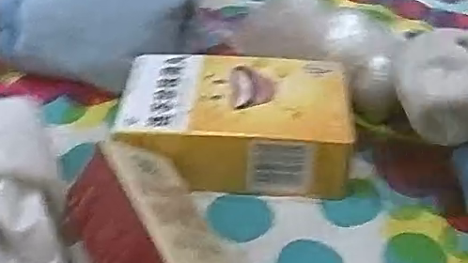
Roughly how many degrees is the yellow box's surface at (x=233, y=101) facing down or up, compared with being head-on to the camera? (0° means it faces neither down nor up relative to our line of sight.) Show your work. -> Normal (right, down, forward): [-0.02, -0.74, -0.67]
Result: 51 degrees up
